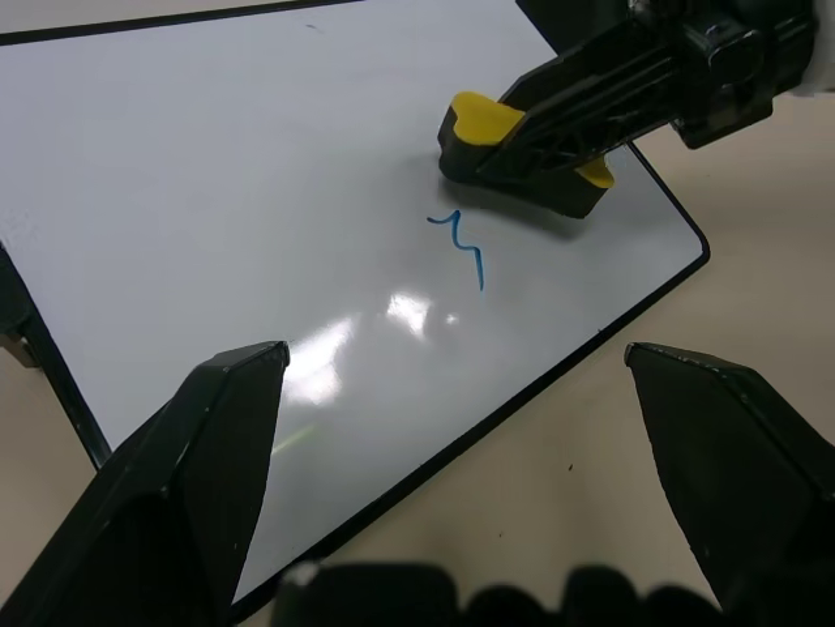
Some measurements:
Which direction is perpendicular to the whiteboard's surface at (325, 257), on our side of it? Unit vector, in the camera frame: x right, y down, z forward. x=0.34, y=-0.41, z=-0.85
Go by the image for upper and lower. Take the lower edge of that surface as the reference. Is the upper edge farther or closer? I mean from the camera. farther
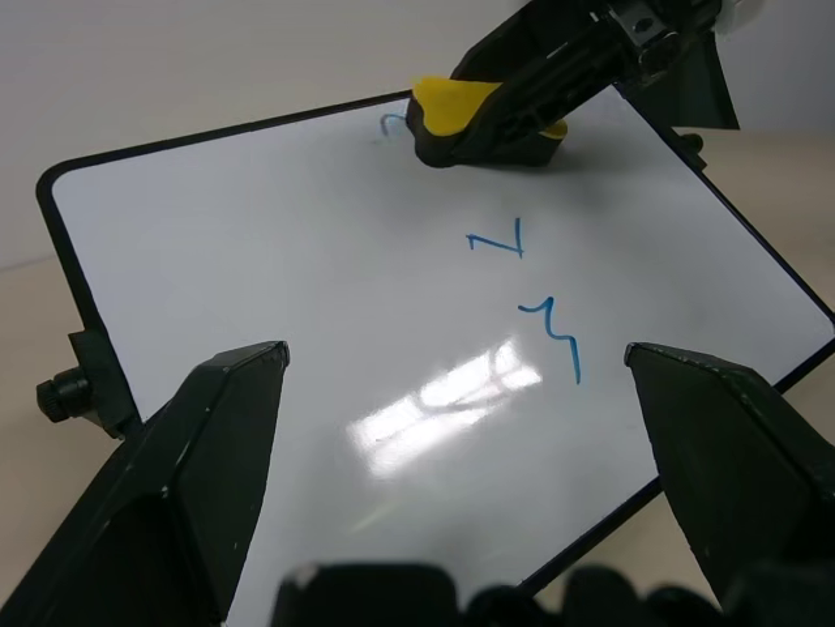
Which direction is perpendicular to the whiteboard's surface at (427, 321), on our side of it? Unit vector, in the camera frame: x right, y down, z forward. x=0.21, y=-0.50, z=-0.84
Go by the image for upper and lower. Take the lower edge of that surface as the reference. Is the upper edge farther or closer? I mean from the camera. farther
